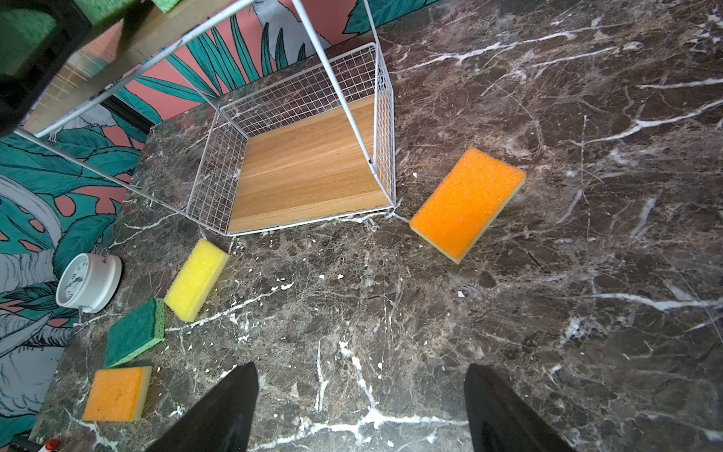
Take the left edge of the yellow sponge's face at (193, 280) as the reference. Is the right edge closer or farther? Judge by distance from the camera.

closer

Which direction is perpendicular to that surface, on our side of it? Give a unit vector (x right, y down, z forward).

[-0.32, -0.37, -0.87]

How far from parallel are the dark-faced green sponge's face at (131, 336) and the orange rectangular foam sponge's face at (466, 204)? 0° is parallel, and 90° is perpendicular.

1 deg

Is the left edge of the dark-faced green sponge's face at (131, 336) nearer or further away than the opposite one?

further away

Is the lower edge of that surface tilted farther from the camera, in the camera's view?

no

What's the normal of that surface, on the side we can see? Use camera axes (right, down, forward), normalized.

[-0.36, -0.37, -0.86]

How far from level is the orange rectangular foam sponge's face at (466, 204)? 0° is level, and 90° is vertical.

1 deg

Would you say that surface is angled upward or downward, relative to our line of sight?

up

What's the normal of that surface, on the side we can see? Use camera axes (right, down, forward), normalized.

[-0.38, -0.36, -0.85]

